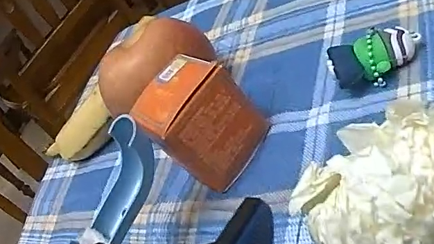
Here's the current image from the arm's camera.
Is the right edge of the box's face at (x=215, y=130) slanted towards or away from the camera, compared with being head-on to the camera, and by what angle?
away from the camera by 32°
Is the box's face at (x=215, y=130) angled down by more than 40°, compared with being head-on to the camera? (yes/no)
no
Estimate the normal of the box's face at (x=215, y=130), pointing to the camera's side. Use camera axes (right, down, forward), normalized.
(0.51, 0.27, -0.82)
